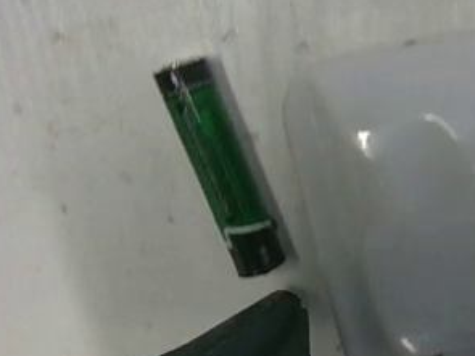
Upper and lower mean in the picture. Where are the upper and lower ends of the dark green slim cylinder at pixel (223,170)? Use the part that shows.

(179,62) and (266,272)

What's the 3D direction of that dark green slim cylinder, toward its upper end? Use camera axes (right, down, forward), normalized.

(-0.36, -0.92, -0.13)

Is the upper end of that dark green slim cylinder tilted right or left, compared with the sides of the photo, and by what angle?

23° left

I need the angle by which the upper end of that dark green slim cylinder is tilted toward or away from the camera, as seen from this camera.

7° toward the camera

